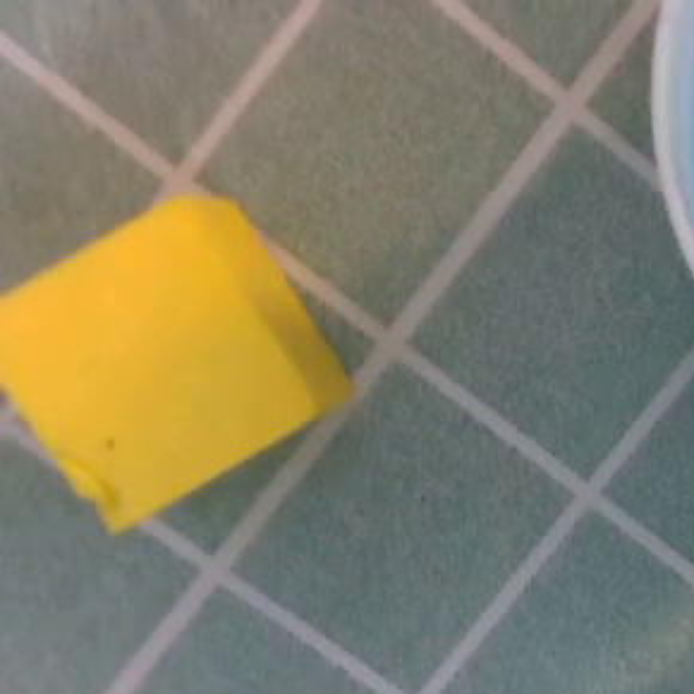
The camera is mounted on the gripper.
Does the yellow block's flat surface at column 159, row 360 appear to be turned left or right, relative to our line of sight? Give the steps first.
Normal (right, down, forward): [-0.16, 0.04, -0.99]
Result: left
